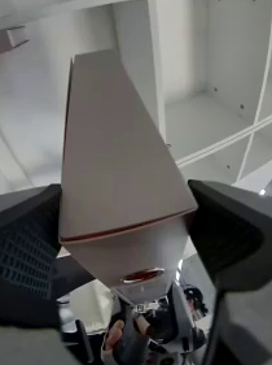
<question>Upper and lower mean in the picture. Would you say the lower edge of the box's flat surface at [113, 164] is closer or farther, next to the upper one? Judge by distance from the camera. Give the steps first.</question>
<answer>Normal (right, down, forward): [-0.11, -0.55, -0.83]
Result: closer</answer>
